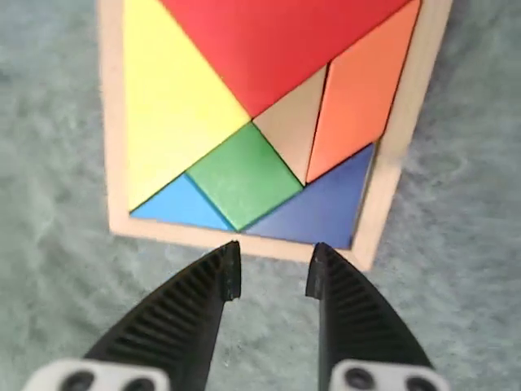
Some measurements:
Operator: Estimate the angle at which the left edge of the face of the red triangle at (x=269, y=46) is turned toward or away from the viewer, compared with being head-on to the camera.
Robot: 6 degrees away from the viewer
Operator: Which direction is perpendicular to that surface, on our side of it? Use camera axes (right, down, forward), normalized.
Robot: x=-0.12, y=0.37, z=-0.92
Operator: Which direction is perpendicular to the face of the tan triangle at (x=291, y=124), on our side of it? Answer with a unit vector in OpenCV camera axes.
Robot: x=-0.10, y=0.40, z=-0.91
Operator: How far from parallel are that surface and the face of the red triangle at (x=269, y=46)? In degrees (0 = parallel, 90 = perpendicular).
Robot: 2 degrees
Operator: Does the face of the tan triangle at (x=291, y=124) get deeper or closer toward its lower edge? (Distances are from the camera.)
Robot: deeper
